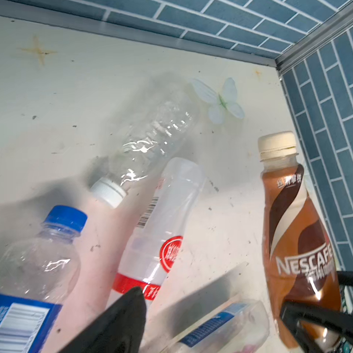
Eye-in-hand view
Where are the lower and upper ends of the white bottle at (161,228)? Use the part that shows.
(126,310) and (189,160)
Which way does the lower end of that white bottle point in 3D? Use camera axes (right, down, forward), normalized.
[-0.37, 0.87, -0.31]
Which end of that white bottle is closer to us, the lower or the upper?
Lower
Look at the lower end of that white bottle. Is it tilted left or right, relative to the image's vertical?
Left
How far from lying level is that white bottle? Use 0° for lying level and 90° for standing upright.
5°
